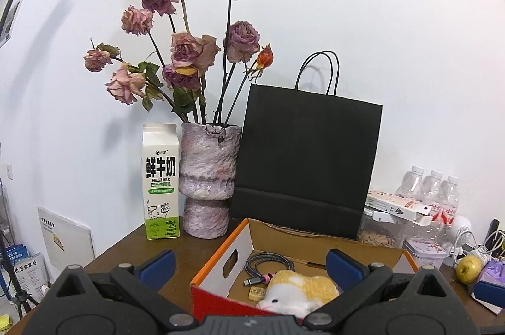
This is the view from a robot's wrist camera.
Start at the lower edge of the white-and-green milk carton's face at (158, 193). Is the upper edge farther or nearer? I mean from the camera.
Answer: nearer
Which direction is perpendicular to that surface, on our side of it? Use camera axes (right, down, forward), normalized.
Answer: x=0.46, y=0.20, z=-0.87
